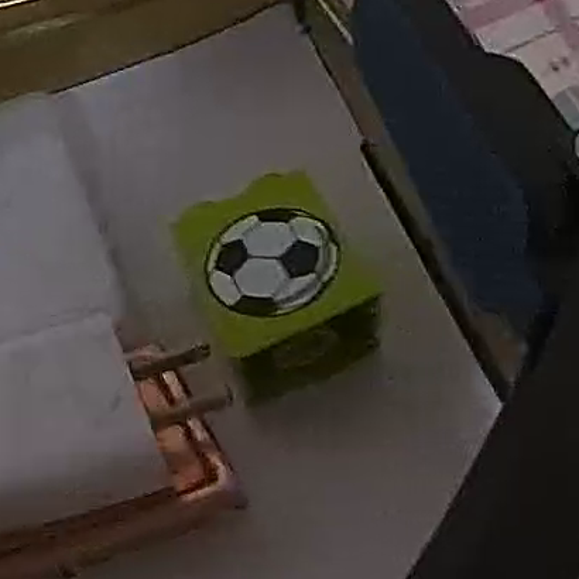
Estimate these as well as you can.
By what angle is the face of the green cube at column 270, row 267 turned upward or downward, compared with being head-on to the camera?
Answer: Upward by 29 deg
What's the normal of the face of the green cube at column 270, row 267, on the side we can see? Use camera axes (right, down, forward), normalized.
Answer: (-0.10, -0.46, -0.88)
